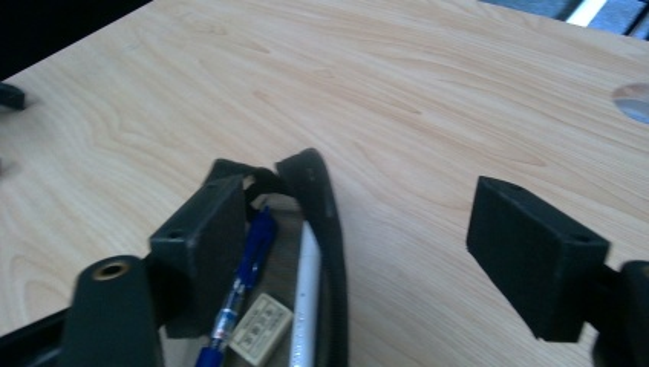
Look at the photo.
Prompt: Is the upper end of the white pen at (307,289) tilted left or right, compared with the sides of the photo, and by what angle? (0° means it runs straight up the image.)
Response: Right by 3°.

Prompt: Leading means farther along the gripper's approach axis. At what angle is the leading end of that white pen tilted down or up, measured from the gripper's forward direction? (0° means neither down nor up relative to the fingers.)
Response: Up by 38°.

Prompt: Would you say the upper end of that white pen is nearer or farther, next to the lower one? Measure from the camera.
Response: Farther.

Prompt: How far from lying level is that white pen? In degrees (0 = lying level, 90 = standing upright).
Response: 1°.

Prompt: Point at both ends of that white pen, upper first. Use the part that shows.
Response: (311,221) and (302,366)

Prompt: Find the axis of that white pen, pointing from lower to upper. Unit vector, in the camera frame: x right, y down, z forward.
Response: (0.03, -0.82, 0.57)

